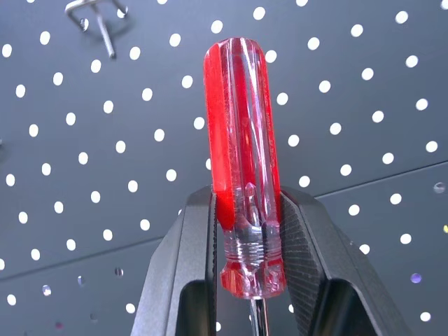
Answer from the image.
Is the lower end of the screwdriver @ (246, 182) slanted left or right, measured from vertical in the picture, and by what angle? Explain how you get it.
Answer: Ends: lower (262, 335); upper (230, 38)
Result: 6° right
